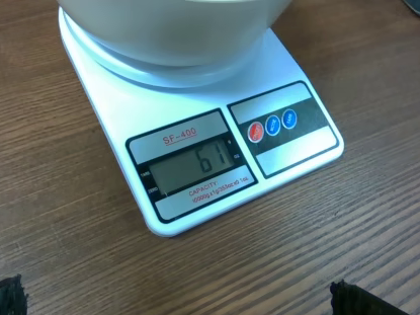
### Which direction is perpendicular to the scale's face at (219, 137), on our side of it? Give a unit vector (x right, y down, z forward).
[0.28, -0.36, -0.89]

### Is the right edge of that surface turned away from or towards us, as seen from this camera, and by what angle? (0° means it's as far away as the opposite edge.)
Away by 20°

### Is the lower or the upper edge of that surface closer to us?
Lower

